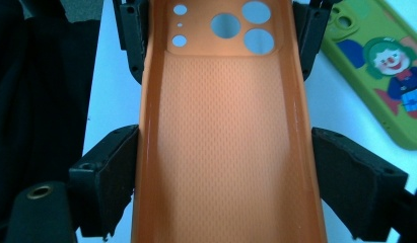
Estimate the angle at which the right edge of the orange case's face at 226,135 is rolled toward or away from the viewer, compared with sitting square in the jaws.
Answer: 1 degree away
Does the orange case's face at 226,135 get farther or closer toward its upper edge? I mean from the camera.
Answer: farther
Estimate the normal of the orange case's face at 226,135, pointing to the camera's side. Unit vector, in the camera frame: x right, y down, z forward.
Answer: (0.05, -0.30, -0.95)
